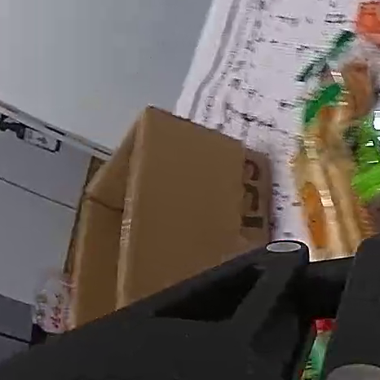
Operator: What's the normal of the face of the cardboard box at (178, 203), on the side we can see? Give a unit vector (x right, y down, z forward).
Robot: (0.36, -0.42, -0.83)
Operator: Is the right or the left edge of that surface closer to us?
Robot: left
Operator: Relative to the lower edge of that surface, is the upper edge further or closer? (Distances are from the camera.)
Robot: further
